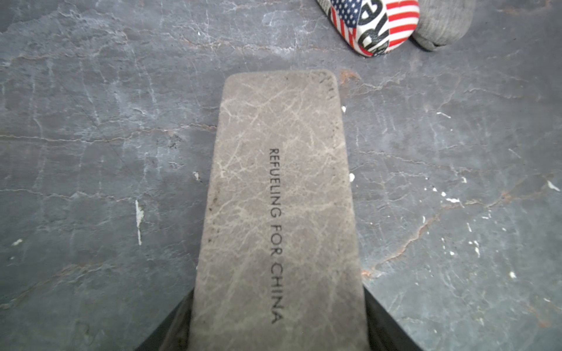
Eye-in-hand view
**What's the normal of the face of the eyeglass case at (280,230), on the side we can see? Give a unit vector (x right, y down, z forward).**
x=-0.03, y=-0.43, z=-0.90

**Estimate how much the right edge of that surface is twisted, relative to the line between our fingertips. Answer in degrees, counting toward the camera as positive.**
2

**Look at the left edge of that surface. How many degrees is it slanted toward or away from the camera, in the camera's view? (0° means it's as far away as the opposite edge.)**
2 degrees away.

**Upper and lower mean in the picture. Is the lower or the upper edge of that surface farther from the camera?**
Upper.

